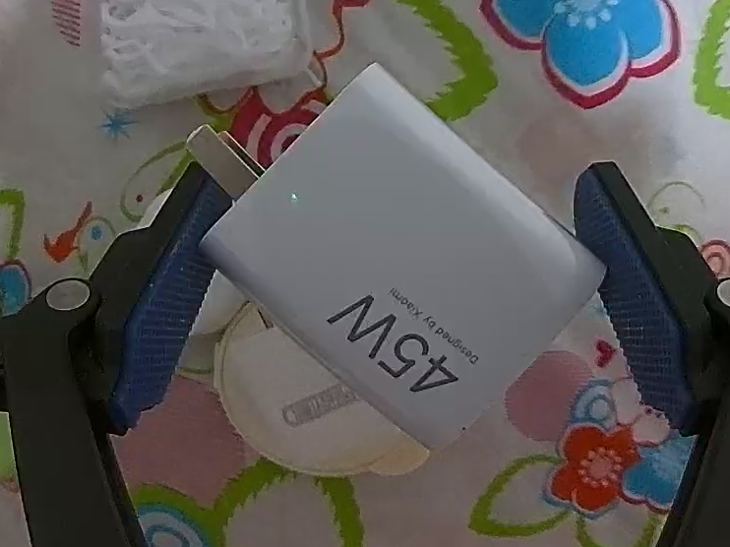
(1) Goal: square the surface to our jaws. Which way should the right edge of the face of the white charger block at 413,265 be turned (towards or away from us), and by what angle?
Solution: turn it away from us by 1 degree
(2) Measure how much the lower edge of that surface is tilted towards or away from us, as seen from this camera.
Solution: away by 6 degrees
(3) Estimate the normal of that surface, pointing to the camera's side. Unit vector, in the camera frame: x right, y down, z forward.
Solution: x=-0.07, y=0.11, z=-0.99
